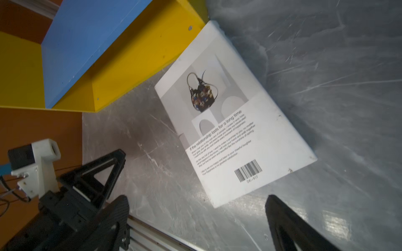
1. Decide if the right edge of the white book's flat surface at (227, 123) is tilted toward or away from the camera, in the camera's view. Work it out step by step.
Normal (right, down, forward): [-0.49, 0.01, -0.87]
Result: toward
